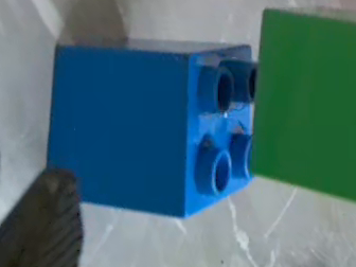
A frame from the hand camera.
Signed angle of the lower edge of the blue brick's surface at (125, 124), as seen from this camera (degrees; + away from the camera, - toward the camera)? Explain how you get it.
Normal (right, down, forward): [-0.53, 0.16, -0.83]
Result: 10
